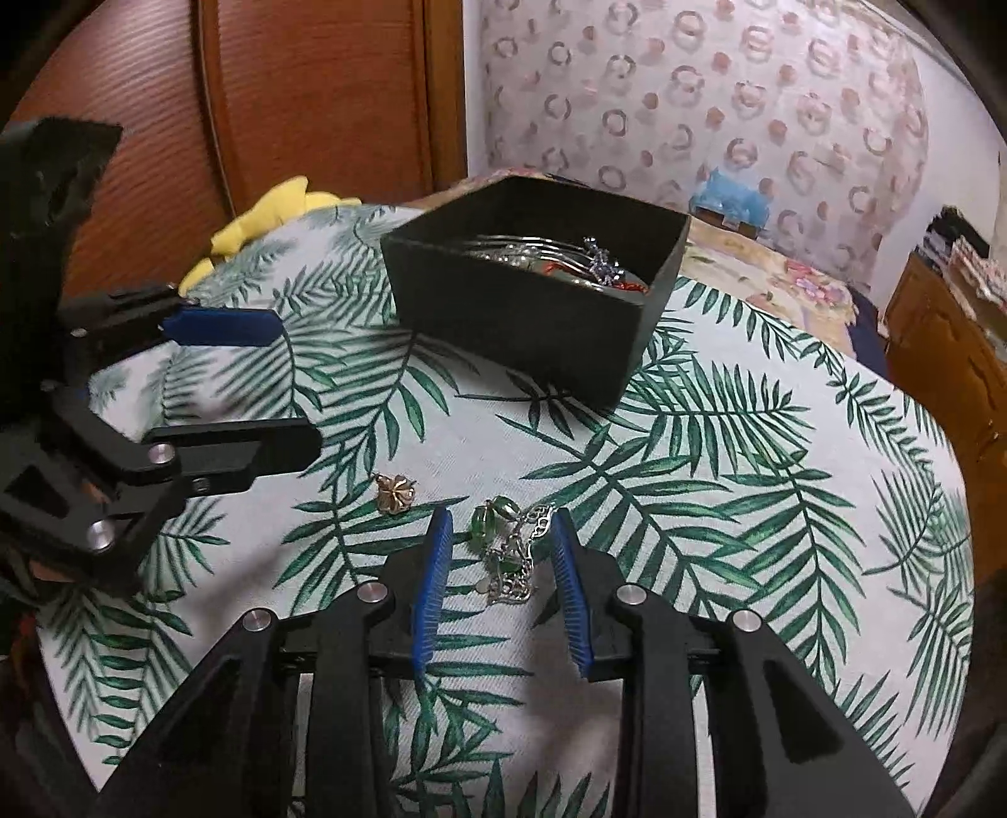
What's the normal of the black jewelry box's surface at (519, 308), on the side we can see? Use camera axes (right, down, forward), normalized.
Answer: (-0.52, 0.66, -0.54)
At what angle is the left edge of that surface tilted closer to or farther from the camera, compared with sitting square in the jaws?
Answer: farther by 31 degrees
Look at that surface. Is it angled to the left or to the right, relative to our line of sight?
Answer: left
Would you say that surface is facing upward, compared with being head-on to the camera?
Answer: no
